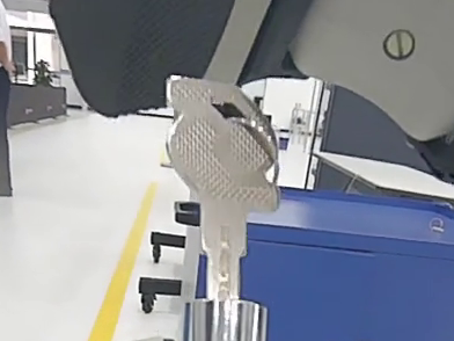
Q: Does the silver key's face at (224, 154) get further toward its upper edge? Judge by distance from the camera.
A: Yes.
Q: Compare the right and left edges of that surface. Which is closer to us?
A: The left edge.
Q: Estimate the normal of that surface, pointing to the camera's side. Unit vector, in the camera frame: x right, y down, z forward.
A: (0.14, -0.34, -0.93)
